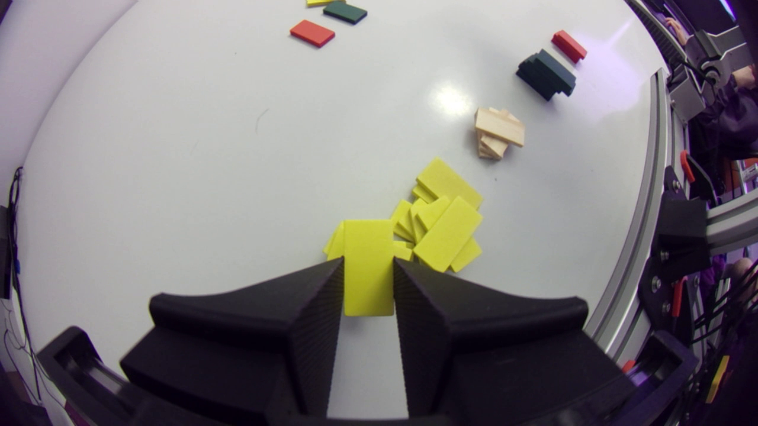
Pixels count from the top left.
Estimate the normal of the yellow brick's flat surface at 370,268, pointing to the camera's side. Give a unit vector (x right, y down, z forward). (0.05, -0.14, -0.99)
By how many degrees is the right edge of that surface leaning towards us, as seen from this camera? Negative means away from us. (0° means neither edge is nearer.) -1
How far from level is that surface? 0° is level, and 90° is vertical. 3°
